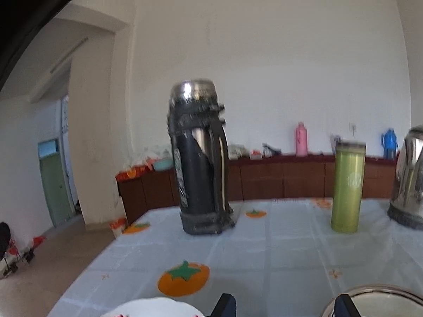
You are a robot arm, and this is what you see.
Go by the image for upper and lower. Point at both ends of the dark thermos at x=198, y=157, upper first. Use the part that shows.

x=196, y=78 and x=207, y=236

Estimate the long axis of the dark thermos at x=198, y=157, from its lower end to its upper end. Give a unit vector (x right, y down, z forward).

[-0.09, -0.99, -0.06]

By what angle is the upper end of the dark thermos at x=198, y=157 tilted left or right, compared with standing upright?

2° right.

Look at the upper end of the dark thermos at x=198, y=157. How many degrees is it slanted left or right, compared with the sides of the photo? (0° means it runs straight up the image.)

4° left.

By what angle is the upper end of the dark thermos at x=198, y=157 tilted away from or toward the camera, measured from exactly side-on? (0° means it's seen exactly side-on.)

3° toward.

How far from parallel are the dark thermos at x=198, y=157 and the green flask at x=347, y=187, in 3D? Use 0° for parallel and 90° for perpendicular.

1°.

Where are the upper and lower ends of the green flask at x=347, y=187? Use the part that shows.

x=351, y=141 and x=342, y=233

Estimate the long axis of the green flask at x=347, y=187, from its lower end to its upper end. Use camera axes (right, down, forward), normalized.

[-0.07, -0.99, -0.07]

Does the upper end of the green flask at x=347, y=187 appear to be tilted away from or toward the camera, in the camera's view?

Toward.

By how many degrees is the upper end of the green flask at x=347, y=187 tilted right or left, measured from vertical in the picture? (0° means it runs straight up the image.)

6° right.

